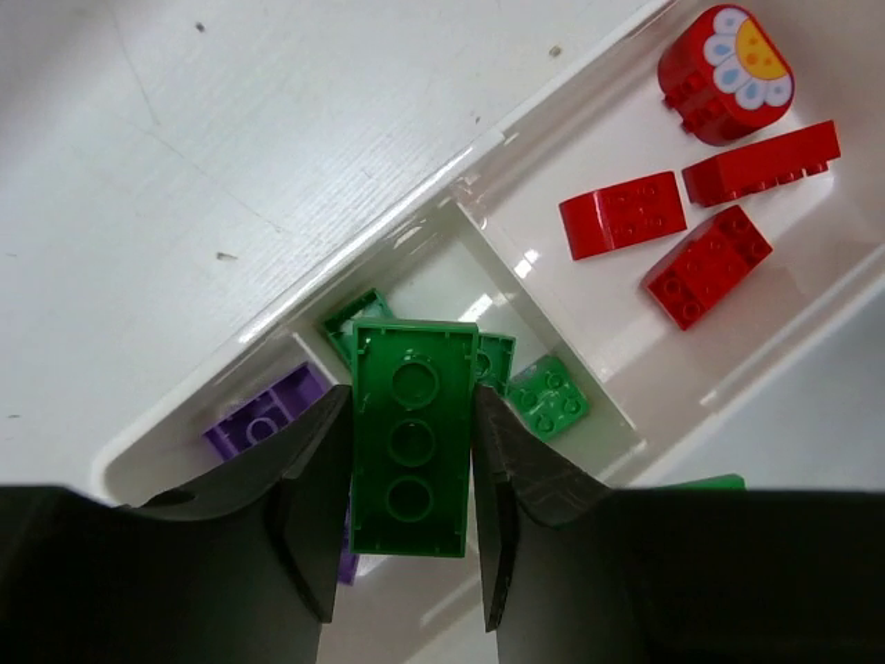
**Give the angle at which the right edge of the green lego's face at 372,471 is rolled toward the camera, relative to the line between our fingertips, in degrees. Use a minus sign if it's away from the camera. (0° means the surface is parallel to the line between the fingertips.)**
-1

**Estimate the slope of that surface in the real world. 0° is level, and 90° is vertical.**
3°

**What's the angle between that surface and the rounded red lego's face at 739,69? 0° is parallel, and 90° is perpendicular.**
4°

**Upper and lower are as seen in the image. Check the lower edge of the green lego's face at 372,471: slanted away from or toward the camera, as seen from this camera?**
away

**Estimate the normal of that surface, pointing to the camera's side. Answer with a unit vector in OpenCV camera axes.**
[0.03, 0.08, -1.00]

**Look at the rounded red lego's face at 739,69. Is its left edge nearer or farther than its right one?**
nearer

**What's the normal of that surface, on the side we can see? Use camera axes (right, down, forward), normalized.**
[0.09, 0.04, -1.00]

